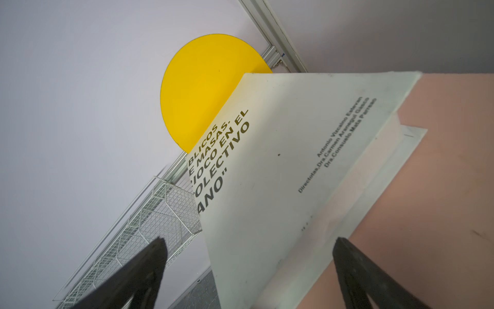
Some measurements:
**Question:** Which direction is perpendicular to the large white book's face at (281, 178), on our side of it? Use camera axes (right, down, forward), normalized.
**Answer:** (-0.70, -0.46, -0.55)

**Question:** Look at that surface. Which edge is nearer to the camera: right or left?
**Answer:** Right

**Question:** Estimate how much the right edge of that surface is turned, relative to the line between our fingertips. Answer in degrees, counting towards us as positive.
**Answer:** 44

